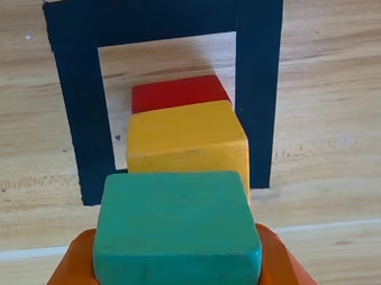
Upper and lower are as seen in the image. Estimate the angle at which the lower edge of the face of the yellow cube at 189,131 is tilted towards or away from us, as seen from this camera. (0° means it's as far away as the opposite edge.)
65 degrees towards

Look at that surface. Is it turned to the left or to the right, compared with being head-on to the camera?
Left

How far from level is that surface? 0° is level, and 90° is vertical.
89 degrees

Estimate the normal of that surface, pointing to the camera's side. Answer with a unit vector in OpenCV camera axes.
(-0.09, -0.89, -0.44)

